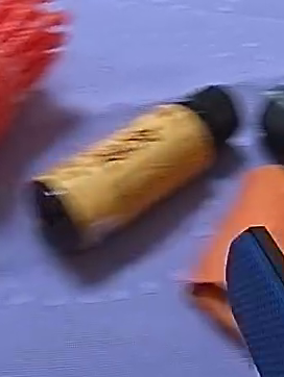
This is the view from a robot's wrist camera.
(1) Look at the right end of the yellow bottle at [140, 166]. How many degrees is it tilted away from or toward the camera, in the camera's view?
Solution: Away by 32 degrees
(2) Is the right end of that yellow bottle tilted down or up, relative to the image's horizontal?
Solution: Up
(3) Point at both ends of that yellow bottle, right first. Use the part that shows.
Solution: [236, 103] and [41, 228]
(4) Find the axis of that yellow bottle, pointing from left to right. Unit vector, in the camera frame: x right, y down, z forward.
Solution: (0.72, -0.48, 0.50)
